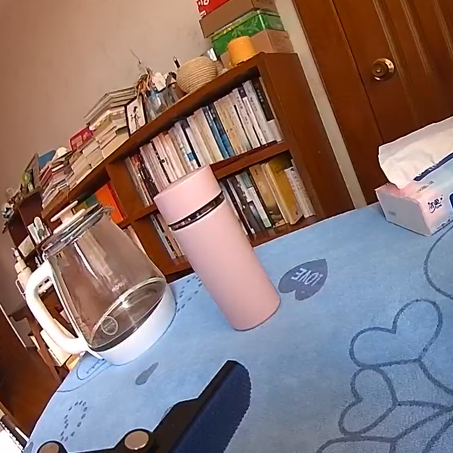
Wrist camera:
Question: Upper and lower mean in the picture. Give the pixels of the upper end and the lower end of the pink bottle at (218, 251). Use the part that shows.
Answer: (180, 178) and (261, 323)

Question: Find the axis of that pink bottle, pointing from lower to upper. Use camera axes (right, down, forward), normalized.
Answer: (-0.46, -0.85, -0.25)

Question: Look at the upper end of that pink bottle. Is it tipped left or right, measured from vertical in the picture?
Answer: left

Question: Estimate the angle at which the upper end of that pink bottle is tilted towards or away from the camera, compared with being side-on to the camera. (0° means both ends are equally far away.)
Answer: 18° towards

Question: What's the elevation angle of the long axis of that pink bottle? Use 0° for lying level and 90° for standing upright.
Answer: 89°

